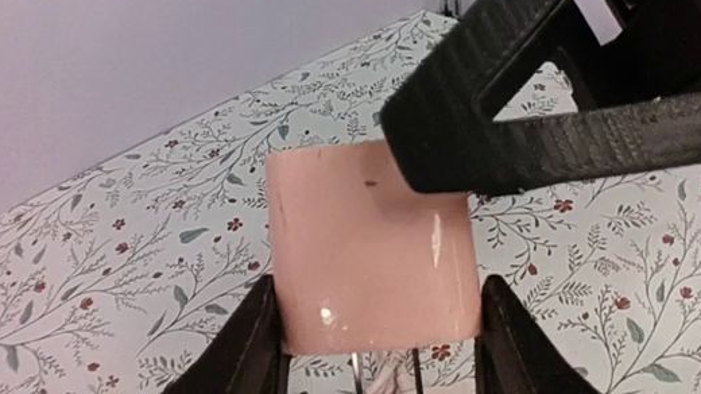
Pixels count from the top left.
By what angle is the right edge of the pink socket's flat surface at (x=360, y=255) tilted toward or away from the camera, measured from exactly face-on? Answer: toward by 6 degrees
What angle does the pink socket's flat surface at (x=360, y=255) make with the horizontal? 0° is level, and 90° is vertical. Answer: 39 degrees
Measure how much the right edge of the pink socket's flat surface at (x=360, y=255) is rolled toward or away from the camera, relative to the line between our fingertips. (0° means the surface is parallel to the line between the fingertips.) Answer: toward by 4 degrees
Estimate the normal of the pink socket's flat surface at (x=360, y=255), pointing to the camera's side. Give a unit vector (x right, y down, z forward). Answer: [-0.13, -0.10, -0.99]
